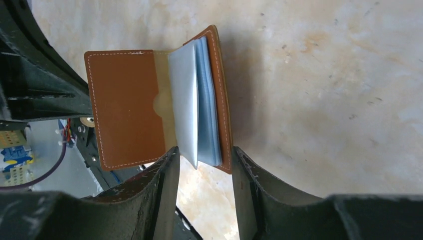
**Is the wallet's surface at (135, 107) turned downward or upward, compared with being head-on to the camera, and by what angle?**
0°

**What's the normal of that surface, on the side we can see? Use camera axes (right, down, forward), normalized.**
[0.26, 0.06, -0.96]

